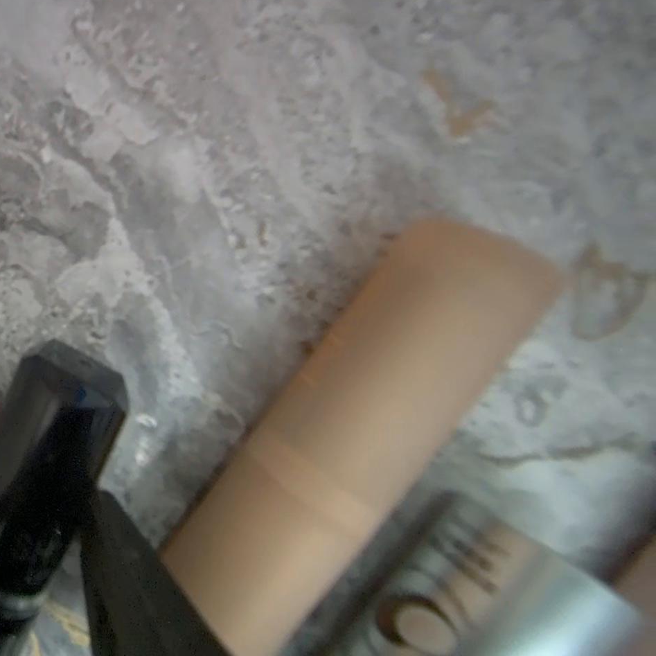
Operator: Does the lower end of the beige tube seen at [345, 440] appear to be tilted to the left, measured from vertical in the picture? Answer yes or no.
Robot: Yes.
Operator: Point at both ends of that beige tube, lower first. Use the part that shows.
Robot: [208, 626] and [496, 234]
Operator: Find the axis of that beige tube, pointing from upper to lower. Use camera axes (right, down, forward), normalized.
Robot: x=-0.53, y=0.84, z=-0.09
